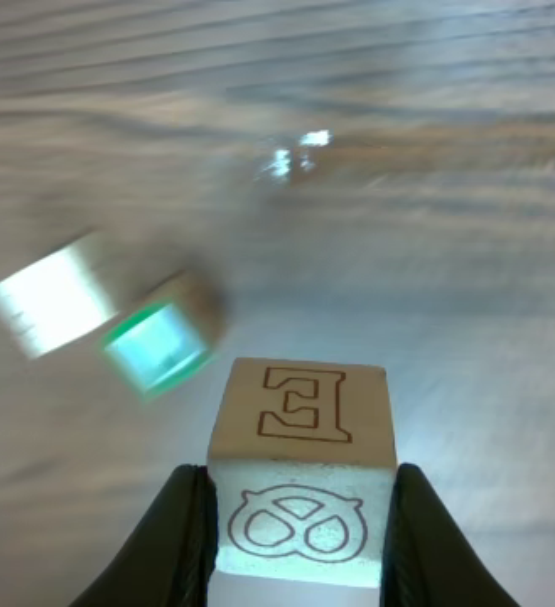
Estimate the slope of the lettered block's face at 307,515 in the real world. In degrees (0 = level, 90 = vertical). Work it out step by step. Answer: Normal (right, down, forward): (-0.10, 0.38, -0.92)
Up: (-0.13, 0.37, -0.92)
Result: 2°.
